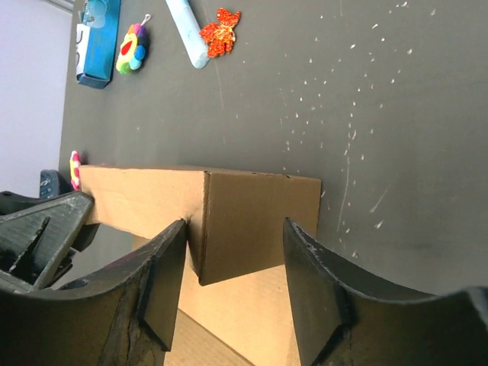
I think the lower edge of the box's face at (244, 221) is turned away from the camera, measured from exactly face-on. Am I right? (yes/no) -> Yes.
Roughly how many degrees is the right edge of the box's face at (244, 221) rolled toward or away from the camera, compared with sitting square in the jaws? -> Away by 42 degrees.
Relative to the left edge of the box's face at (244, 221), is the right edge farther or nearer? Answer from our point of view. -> Farther.
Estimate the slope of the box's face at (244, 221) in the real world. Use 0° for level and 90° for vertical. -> 89 degrees.
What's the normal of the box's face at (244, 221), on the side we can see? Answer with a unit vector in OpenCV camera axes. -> [0.68, 0.11, -0.73]
